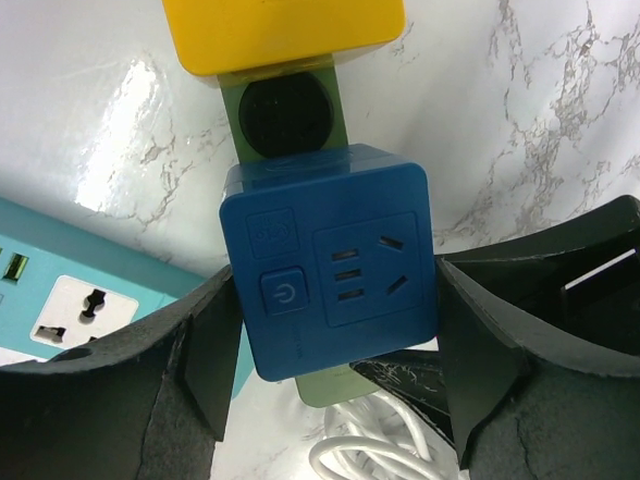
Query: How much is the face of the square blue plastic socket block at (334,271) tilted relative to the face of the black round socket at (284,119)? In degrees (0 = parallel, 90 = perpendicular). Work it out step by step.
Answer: Normal (right, down, forward): x=0.15, y=0.32, z=-0.93
Other normal: x=0.14, y=0.34, z=-0.93
Result: 1°
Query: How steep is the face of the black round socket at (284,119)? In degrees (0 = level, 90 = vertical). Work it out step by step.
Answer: Normal (right, down, forward): x=0.14, y=0.34, z=-0.93
Up: x=0.23, y=0.35, z=-0.91
Result: 6°
